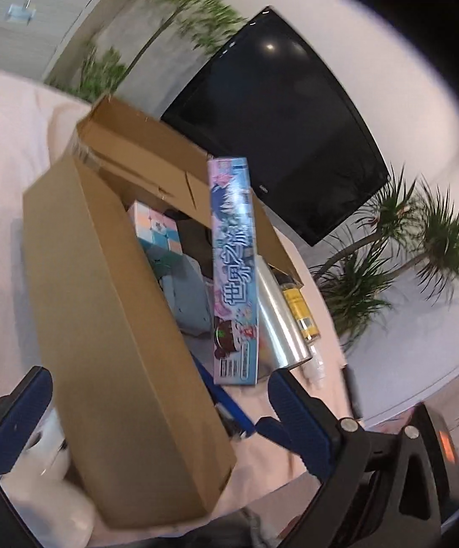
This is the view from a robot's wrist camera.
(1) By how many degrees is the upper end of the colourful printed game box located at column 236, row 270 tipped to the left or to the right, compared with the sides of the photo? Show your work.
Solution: Ends: upper column 227, row 157; lower column 233, row 384
Result: Left by 2 deg
